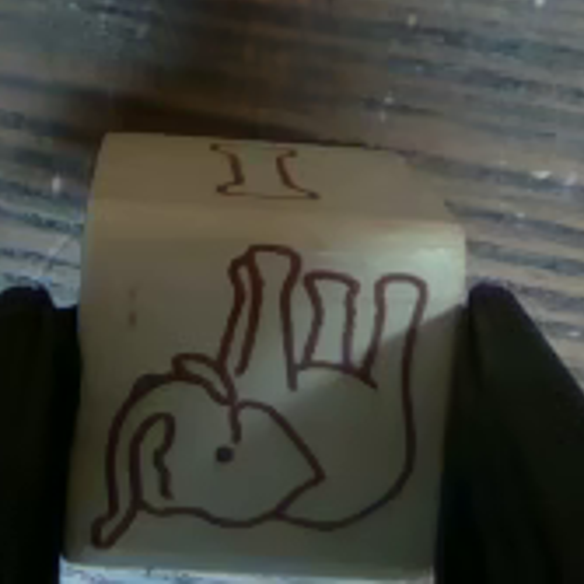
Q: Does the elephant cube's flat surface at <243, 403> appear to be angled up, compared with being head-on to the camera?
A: nope
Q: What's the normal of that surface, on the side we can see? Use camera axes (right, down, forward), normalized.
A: x=0.01, y=0.23, z=-0.97
